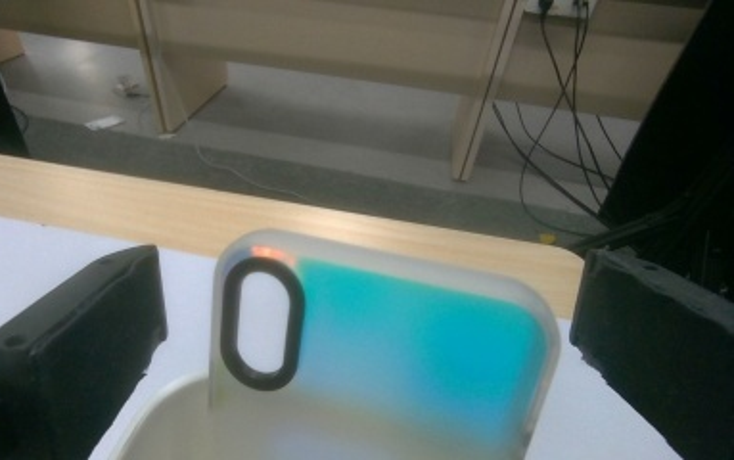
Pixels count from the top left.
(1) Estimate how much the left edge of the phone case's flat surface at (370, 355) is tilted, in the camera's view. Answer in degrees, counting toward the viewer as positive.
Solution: -7
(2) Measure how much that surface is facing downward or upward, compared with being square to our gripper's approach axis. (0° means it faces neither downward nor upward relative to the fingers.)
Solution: 0°.
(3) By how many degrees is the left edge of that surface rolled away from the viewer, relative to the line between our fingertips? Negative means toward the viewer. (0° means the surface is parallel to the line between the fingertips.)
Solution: 11
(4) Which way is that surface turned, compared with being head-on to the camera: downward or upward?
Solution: Downward.
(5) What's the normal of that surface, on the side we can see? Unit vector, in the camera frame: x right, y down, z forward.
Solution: [-0.10, 0.30, -0.95]
